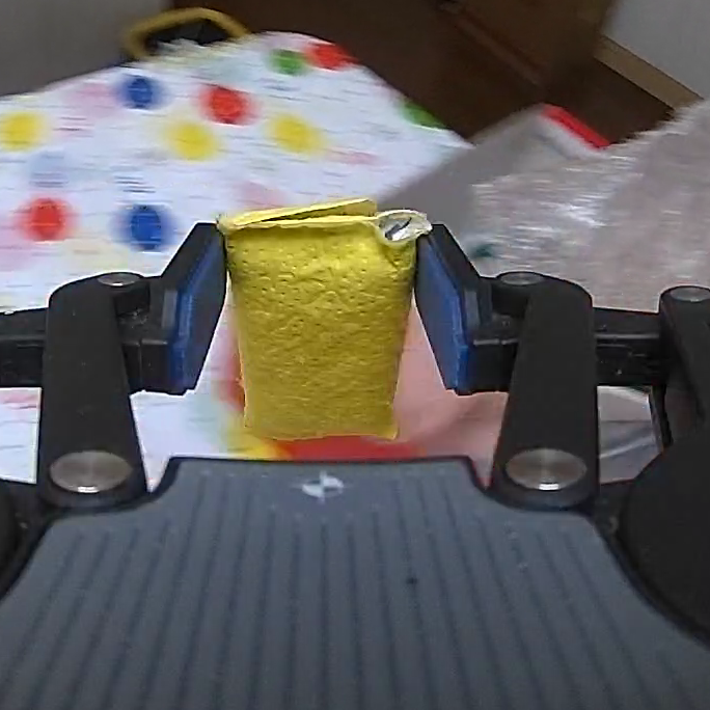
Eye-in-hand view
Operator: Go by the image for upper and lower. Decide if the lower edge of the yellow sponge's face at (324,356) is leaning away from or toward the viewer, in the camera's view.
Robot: Away from the viewer.
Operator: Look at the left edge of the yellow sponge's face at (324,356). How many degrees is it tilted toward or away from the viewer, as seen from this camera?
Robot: 3° away from the viewer.
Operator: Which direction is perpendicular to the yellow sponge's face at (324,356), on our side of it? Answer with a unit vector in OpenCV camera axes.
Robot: x=0.00, y=0.51, z=-0.86
